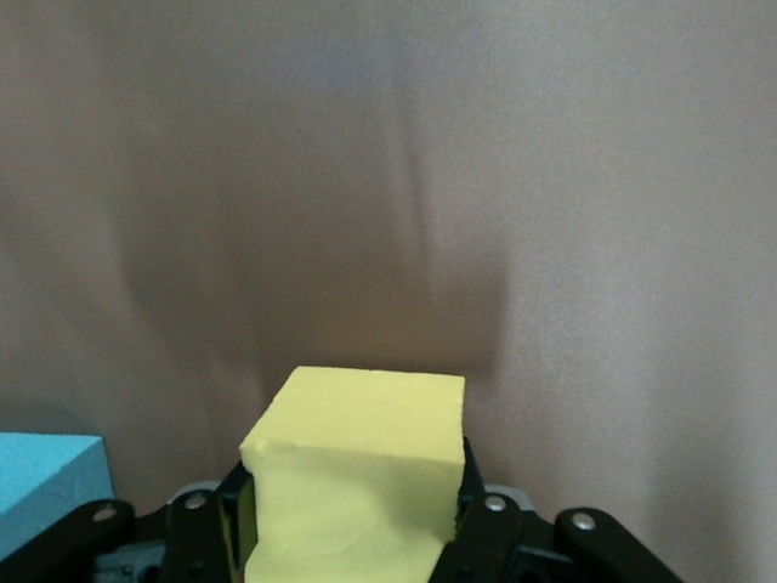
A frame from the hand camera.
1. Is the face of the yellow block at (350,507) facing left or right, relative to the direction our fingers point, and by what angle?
Left by 5°
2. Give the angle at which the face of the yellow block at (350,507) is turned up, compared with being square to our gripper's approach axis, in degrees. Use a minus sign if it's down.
-6
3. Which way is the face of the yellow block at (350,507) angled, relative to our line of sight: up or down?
Down
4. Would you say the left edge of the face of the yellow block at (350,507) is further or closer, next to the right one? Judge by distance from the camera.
Further
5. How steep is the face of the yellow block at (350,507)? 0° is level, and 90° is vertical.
2°
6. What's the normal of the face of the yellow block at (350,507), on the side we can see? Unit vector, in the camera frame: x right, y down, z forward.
[-0.10, 0.19, -0.98]
